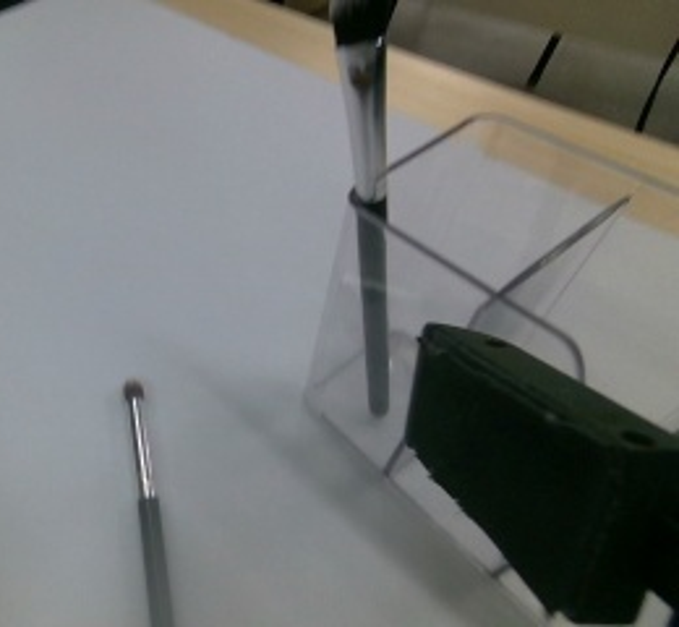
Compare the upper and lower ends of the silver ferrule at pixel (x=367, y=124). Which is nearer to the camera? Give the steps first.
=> Ends: upper (x=362, y=42); lower (x=372, y=201)
Axis, lower to upper (right, down, forward): x=-0.08, y=-0.66, z=-0.74
Result: upper
